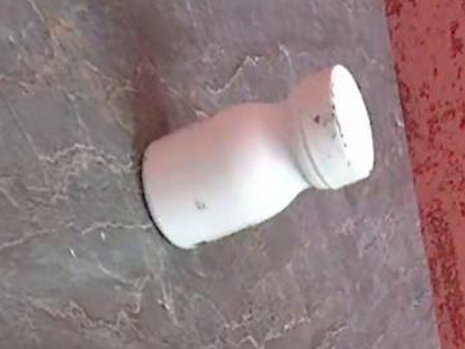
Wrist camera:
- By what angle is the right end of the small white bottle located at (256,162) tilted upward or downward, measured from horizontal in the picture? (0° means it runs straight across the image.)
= 24 degrees upward
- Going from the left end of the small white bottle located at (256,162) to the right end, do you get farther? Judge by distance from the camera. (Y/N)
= N
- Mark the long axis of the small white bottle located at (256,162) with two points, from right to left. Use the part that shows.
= (367,112) and (149,211)
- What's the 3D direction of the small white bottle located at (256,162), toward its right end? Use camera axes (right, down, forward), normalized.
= (0.84, -0.33, -0.42)
